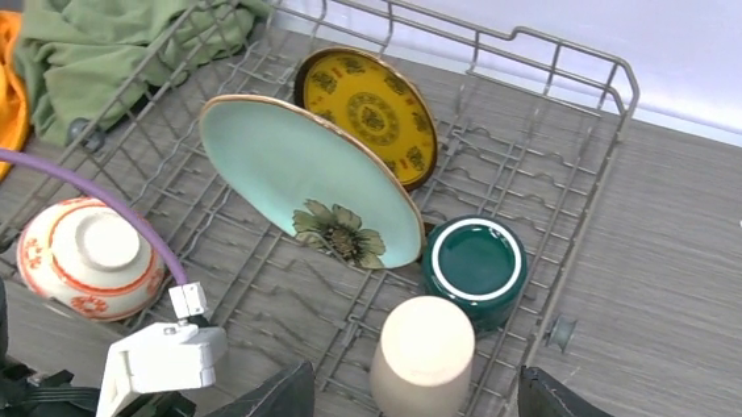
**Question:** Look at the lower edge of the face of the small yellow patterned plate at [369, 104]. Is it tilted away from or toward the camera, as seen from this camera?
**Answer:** Away

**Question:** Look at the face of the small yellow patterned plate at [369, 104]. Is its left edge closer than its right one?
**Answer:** No

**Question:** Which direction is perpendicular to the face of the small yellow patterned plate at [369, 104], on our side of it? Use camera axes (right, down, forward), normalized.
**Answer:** [-0.46, 0.65, -0.61]

